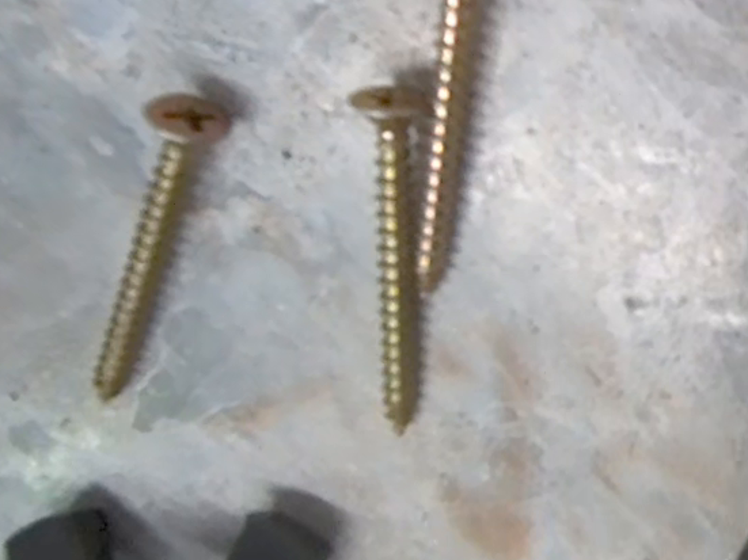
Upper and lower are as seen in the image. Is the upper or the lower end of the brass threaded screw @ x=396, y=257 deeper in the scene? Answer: the lower end
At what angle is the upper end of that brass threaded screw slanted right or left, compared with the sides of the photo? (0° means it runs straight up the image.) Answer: 2° left
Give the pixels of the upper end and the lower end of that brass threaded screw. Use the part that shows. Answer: x=390, y=84 and x=402, y=433
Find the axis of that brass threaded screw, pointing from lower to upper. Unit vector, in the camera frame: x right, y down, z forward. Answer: (-0.06, -0.88, -0.47)
